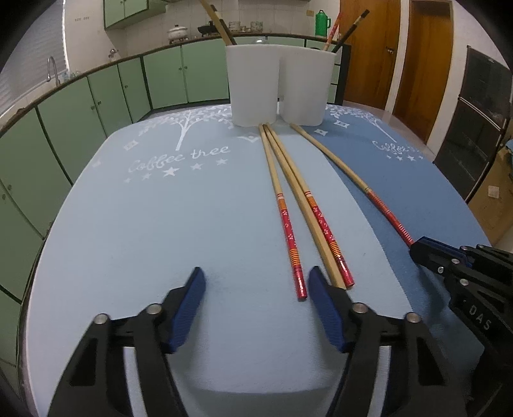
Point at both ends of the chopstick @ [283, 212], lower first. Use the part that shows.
[303, 300] and [259, 124]
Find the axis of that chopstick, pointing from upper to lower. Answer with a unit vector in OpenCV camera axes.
x=0.10, y=0.74, z=-0.67
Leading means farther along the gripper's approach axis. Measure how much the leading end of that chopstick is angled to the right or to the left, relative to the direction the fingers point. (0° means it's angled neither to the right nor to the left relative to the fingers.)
7° left
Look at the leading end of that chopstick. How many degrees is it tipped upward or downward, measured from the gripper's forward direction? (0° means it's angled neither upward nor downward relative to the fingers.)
35° up
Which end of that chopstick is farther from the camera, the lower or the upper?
upper
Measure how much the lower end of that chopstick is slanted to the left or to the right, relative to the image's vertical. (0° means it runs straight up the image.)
14° right
